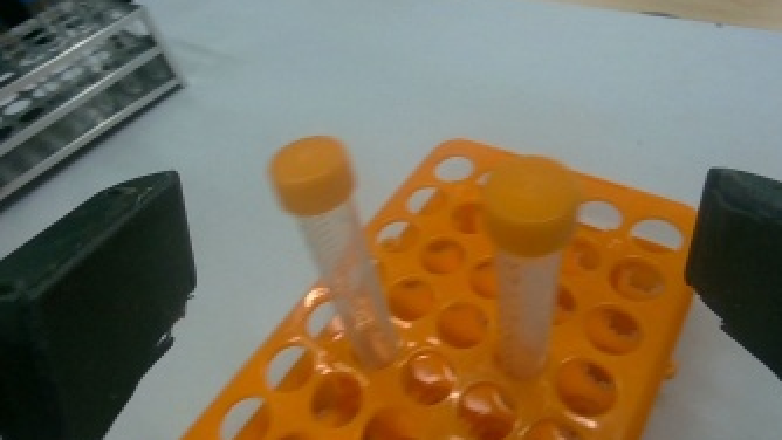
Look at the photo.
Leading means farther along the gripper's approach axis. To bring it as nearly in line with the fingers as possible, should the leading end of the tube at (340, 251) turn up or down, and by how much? turn it up by 67°
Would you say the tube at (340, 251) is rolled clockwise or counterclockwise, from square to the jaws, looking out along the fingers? counterclockwise
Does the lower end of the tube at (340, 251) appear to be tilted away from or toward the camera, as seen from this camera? away
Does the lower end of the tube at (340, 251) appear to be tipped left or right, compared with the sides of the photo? right
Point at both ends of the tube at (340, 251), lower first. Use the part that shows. (382, 365) and (299, 140)
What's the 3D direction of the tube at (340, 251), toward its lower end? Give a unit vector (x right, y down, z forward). [0.18, 0.71, 0.68]
